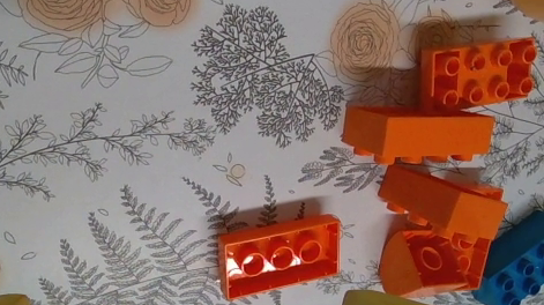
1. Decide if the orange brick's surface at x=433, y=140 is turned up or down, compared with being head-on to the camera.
down
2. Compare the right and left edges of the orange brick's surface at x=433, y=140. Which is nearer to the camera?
left
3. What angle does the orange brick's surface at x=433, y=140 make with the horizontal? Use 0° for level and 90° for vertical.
2 degrees
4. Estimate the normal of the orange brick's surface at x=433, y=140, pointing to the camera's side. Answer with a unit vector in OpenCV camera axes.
x=0.44, y=0.27, z=-0.86
